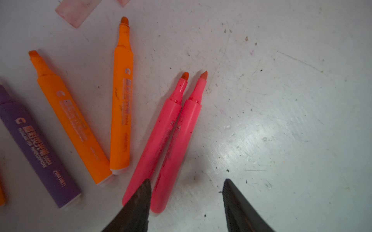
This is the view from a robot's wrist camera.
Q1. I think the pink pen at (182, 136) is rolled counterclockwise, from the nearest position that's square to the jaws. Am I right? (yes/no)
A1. no

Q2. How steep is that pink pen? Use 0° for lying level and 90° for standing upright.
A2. 5 degrees

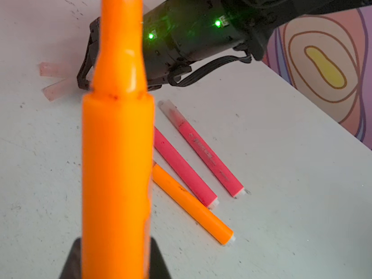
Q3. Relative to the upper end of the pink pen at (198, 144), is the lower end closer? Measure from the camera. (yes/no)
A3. yes

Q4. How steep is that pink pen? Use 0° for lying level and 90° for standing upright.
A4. 2 degrees

